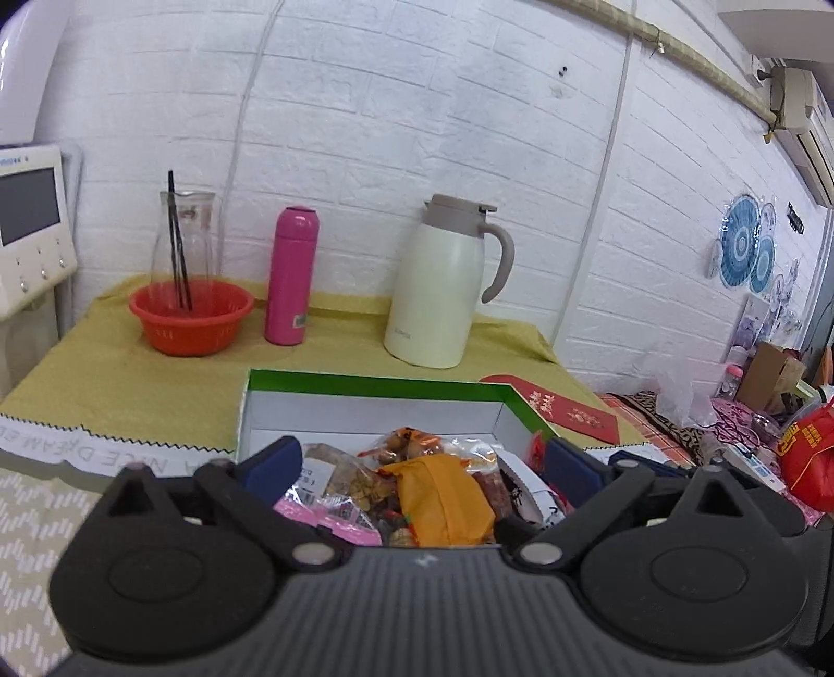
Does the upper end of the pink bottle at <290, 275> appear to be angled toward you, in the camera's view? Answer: yes
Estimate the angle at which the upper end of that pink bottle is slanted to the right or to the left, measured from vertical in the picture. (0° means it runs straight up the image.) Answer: 7 deg to the right
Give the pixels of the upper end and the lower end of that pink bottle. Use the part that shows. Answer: <301, 206> and <283, 345>
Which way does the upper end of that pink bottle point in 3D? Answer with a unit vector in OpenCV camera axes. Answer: x=0.20, y=-0.93, z=-0.32
